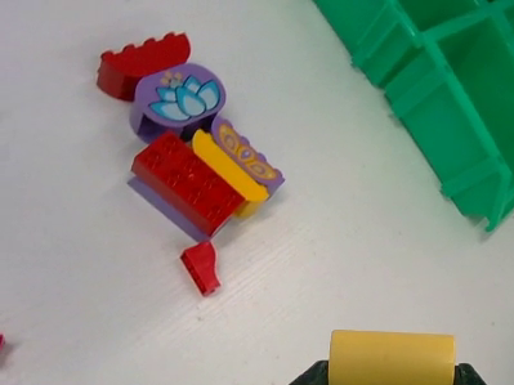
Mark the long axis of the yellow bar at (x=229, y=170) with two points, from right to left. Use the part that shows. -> (x=263, y=203) and (x=192, y=135)
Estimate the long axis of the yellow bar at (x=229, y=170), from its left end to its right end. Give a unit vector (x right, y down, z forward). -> [0.72, 0.69, -0.06]
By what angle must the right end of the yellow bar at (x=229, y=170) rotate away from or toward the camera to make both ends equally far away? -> turn it away from the camera by 7°
